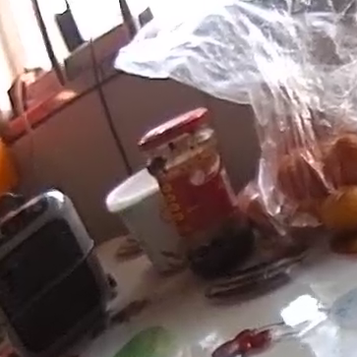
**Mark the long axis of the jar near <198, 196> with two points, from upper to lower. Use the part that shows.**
<169, 120> and <230, 271>

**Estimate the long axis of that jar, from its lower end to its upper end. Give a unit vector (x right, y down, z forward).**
x=-0.41, y=-0.89, z=-0.20

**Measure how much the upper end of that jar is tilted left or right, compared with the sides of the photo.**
22° left

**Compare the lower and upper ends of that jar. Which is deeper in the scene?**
the lower end

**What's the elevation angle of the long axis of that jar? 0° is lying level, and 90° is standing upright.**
86°

